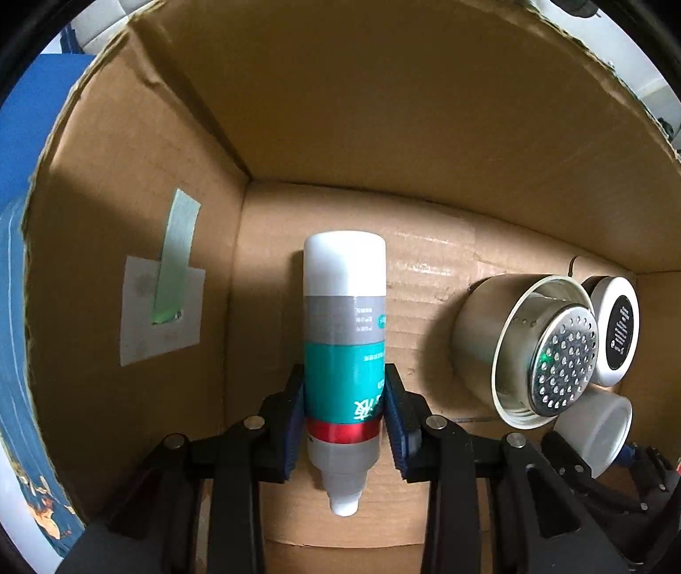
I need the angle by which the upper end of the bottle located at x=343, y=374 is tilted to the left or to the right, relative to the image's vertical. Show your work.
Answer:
Ends: upper x=344, y=231; lower x=342, y=515
Result: 0°.
